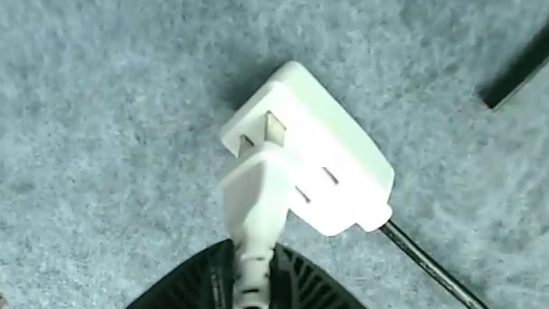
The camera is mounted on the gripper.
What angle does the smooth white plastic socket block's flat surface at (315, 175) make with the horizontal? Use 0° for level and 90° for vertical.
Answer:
7°.
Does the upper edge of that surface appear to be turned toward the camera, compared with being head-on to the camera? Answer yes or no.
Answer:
Yes.
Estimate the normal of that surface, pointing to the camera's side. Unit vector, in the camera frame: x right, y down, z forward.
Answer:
[-0.17, 0.53, -0.83]
